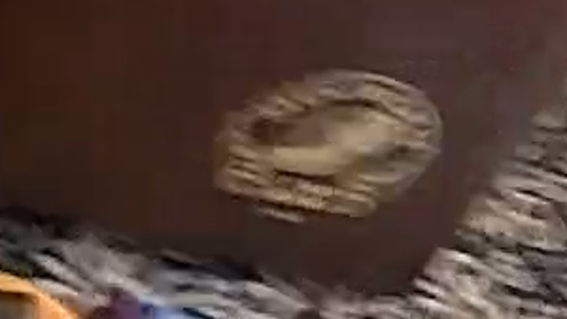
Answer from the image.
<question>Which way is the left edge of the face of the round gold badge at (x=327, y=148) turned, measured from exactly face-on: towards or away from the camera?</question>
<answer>Towards</answer>
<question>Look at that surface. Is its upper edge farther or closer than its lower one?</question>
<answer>Closer</answer>
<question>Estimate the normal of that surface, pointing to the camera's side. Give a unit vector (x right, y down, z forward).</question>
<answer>(0.19, 0.68, -0.71)</answer>
